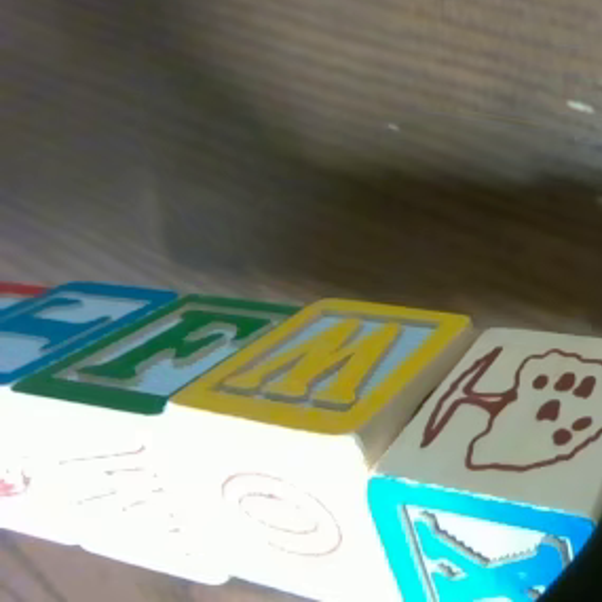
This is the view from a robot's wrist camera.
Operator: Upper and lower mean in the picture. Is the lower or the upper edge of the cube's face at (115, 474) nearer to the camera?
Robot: The upper edge.
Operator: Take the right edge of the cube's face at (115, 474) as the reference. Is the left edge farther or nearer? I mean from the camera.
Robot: Farther.
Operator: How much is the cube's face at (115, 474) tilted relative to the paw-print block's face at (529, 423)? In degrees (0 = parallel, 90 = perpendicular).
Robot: 81°.
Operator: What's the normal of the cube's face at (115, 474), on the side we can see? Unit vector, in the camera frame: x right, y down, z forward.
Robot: x=-0.66, y=0.45, z=-0.60
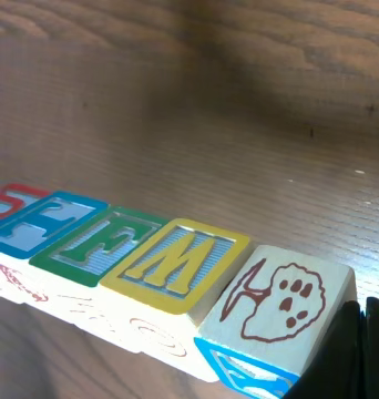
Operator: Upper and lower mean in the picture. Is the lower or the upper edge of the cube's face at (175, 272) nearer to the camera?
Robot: The lower edge.
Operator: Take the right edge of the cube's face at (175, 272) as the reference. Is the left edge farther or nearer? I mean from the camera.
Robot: Farther.
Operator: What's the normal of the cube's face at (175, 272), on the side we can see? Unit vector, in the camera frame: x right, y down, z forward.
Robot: x=-0.33, y=-0.80, z=-0.49
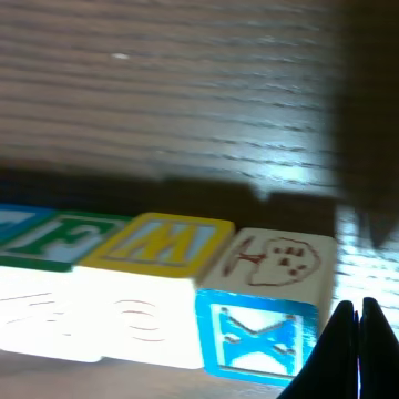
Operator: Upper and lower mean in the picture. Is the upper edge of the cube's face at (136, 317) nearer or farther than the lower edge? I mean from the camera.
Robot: Nearer.
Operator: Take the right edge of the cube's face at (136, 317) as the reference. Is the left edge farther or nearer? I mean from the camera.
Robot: Farther.
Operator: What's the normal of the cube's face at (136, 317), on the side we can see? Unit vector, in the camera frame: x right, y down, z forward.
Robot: x=-0.45, y=0.36, z=-0.82
